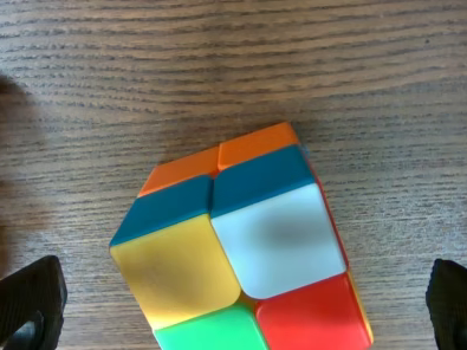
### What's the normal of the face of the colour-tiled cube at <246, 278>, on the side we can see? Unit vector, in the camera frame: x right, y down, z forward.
[-0.08, 0.33, -0.94]

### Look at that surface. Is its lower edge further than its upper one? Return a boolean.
true

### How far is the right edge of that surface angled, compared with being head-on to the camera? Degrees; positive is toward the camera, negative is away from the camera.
3

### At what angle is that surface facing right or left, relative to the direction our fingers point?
2° left

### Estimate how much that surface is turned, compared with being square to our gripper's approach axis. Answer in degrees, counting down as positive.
-11

